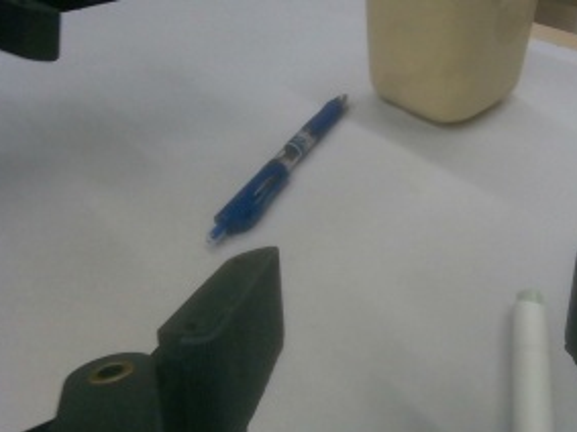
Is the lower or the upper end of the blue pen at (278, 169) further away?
The upper end.
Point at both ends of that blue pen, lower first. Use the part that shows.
(213, 245) and (343, 95)
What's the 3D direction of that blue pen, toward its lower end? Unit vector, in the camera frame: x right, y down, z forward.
x=-0.47, y=0.63, z=-0.62
